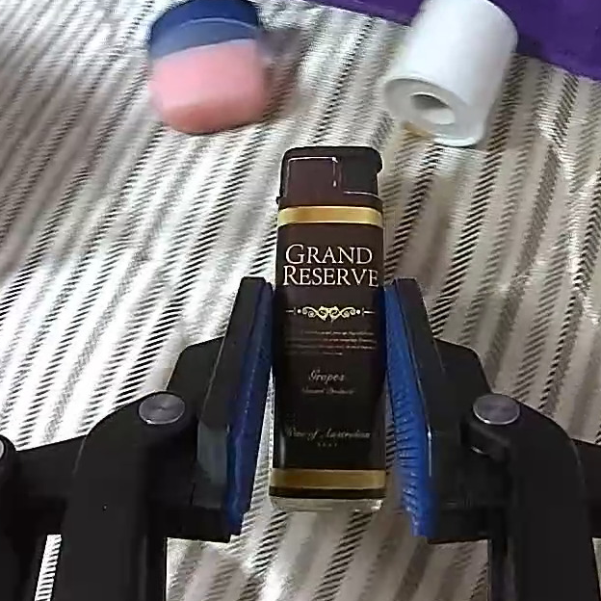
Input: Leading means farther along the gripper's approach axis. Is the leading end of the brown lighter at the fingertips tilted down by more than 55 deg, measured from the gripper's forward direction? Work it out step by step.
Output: Ends: upper (329,146); lower (331,504)
Axis, lower to upper (right, down, forward): x=0.01, y=-0.97, z=0.23
Fingers: x=0.04, y=-0.50, z=0.87
Result: no
